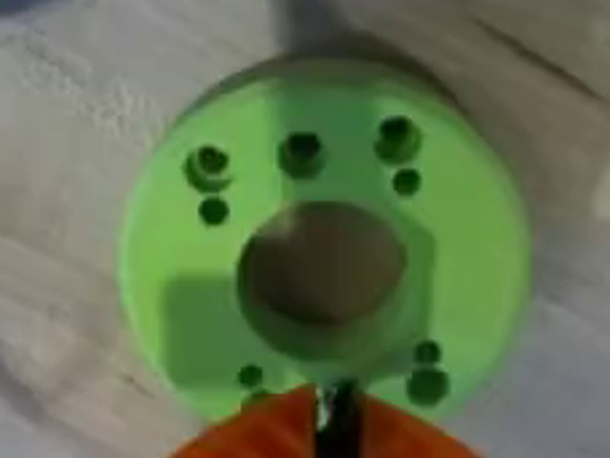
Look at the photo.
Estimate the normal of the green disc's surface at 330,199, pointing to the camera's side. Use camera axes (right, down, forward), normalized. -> [-0.01, 0.36, -0.93]
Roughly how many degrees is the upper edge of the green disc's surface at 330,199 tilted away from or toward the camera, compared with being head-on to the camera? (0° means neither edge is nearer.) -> toward by 19 degrees
